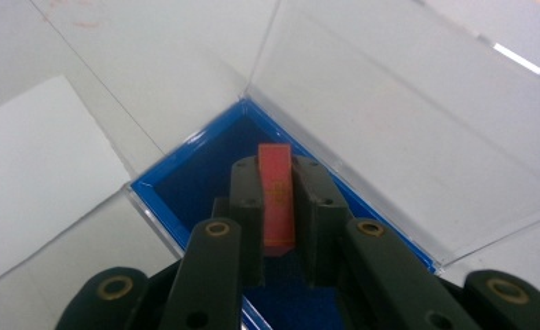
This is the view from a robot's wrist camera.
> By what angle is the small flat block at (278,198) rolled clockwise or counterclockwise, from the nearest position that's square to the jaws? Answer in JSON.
{"direction": "CCW", "degrees": 3}
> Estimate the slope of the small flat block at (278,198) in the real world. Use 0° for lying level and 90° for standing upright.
1°
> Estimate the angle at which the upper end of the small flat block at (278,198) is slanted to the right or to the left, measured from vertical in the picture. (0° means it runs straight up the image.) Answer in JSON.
{"direction": "left", "degrees": 5}
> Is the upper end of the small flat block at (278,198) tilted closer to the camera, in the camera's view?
no
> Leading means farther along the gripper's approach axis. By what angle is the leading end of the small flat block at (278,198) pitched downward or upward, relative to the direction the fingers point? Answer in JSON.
{"direction": "up", "degrees": 47}
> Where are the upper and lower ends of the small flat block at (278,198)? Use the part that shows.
(274,142) and (283,256)
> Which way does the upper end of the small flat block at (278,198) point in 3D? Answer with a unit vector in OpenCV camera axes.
x=-0.06, y=-0.90, z=0.43
